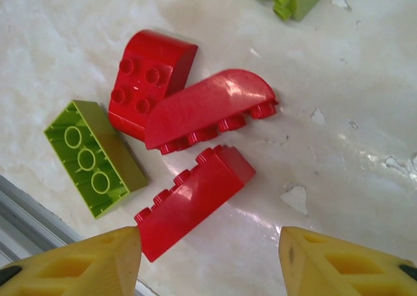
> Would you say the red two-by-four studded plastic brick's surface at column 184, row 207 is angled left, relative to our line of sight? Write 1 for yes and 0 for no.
1
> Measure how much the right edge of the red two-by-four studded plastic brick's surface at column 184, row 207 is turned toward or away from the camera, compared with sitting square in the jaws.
Toward by 17°
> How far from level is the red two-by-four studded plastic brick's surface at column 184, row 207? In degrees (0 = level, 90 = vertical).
7°
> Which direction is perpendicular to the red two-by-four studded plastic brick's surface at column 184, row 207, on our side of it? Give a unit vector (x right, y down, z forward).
(-0.30, 0.21, -0.93)
